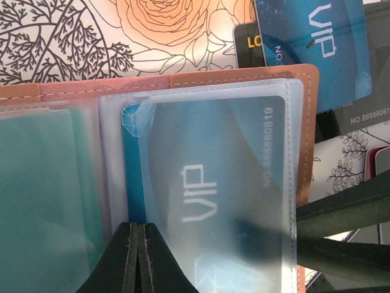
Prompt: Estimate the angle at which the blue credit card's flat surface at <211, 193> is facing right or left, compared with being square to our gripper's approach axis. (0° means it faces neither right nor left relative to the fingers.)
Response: 8 degrees right

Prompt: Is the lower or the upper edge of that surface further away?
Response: lower

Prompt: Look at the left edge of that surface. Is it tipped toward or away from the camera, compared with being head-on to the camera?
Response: toward

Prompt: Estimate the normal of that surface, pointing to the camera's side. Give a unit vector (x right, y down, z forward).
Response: (0.32, 0.22, -0.92)

